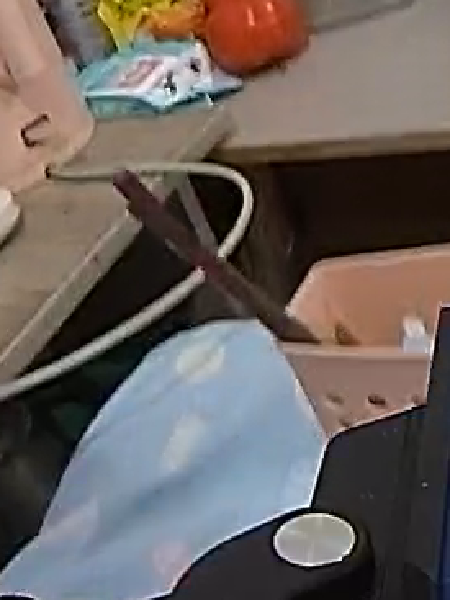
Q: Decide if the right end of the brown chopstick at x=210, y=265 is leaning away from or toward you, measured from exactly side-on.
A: away from me
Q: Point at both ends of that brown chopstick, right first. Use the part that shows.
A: x=311, y=348 and x=111, y=178
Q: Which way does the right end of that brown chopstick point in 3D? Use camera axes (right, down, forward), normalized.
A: [0.64, 0.51, 0.57]
